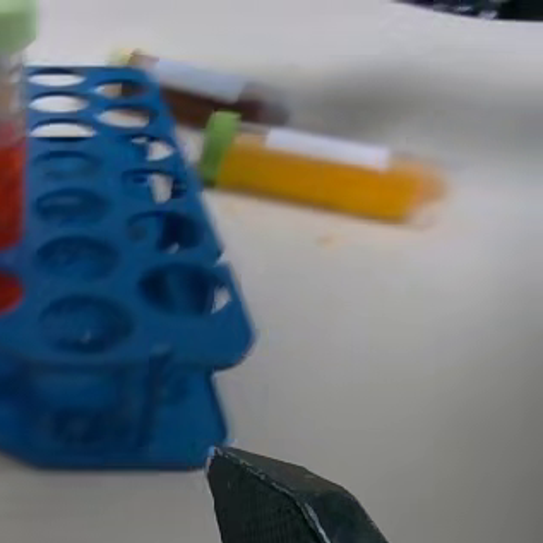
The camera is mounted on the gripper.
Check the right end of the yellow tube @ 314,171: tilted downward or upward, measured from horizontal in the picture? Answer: Down
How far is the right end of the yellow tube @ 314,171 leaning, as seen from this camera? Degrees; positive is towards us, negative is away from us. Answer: -3
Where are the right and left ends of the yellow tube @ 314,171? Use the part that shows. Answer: 440,198 and 200,147
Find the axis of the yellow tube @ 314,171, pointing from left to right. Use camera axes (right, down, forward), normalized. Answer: x=0.96, y=0.28, z=0.04
